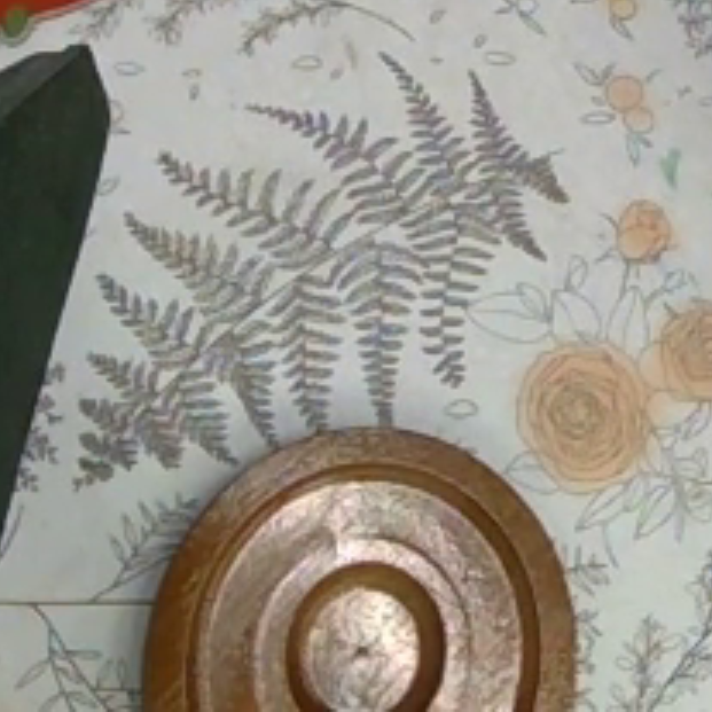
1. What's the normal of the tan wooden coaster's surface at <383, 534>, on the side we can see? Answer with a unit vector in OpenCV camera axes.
x=0.18, y=-0.13, z=-0.98
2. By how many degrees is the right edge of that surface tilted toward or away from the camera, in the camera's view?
11 degrees away
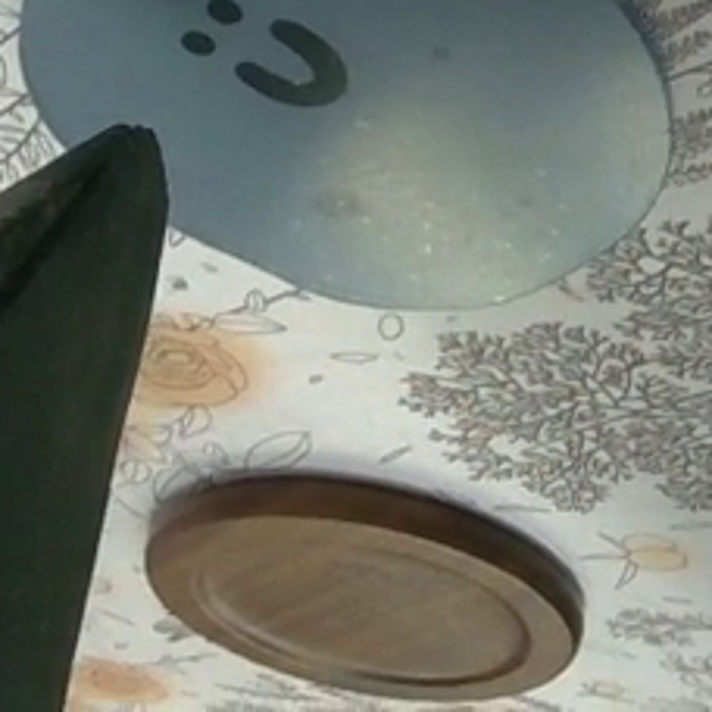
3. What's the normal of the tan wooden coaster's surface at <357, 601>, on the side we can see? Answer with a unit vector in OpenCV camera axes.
x=-0.20, y=0.85, z=-0.49
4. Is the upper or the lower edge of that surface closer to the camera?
upper
